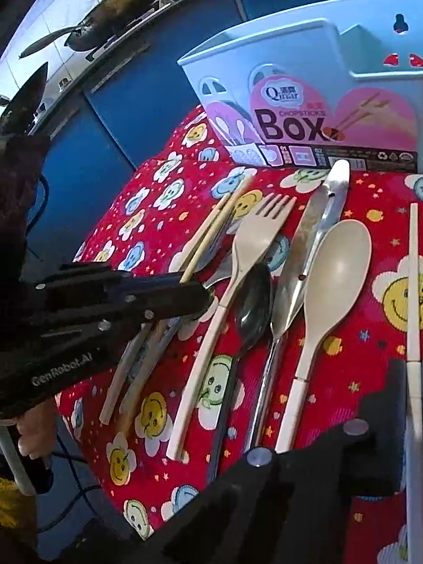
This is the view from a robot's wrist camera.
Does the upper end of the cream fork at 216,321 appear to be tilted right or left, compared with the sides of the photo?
Right.
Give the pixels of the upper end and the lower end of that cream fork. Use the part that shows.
282,190 and 174,460
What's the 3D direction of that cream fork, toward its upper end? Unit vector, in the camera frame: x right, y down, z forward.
(0.45, -0.87, 0.19)
